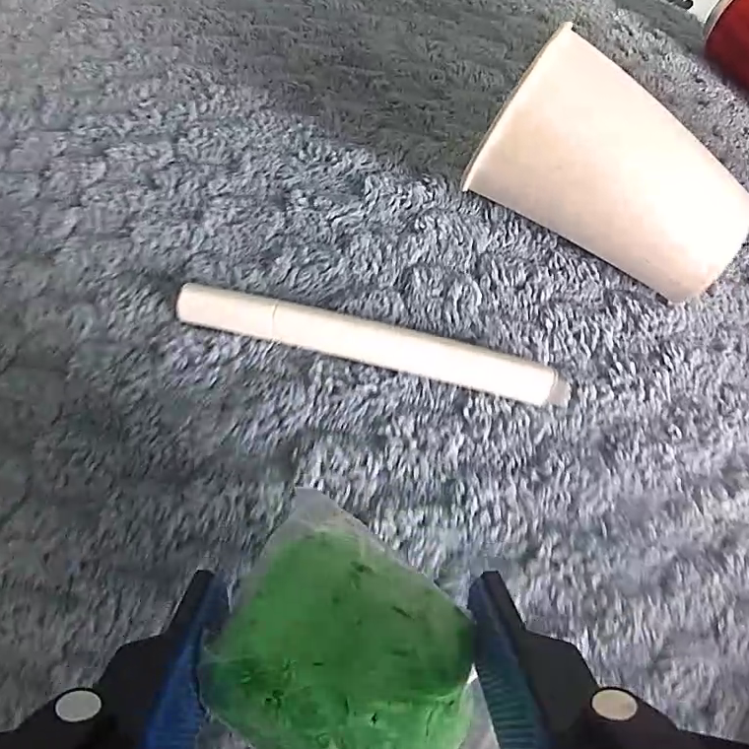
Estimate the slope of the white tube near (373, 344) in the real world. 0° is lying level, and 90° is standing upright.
0 degrees
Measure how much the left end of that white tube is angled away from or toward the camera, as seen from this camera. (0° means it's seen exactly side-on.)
0 degrees
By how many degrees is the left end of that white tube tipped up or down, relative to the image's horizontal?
Up by 14 degrees
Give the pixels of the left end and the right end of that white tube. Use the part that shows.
(176, 300) and (569, 395)
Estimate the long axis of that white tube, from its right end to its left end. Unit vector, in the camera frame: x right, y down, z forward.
(-0.97, -0.24, -0.02)
